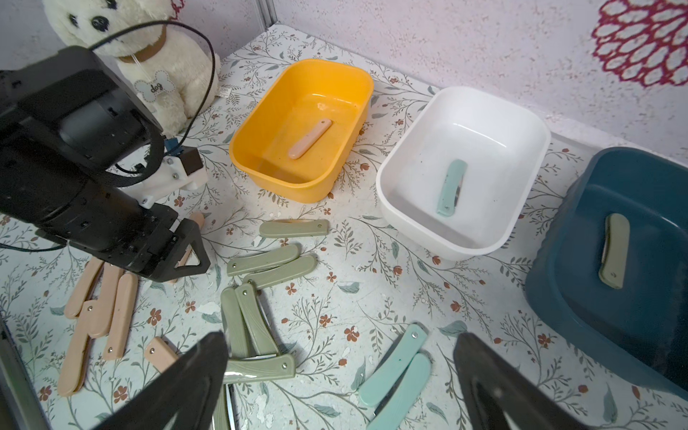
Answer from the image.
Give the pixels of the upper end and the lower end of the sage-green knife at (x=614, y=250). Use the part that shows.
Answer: (x=618, y=213) and (x=611, y=288)
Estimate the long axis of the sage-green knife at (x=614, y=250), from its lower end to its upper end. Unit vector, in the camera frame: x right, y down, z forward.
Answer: [0.51, -0.77, 0.37]
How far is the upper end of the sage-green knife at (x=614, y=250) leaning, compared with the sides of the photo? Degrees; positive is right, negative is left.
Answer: 6
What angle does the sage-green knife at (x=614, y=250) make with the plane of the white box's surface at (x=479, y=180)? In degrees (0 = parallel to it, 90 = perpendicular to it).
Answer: 1 degree
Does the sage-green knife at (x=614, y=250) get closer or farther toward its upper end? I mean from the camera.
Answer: farther
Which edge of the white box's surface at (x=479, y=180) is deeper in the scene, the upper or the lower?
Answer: the upper edge
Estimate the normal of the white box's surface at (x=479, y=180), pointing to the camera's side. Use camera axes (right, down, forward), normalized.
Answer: [-0.05, -0.45, -0.89]
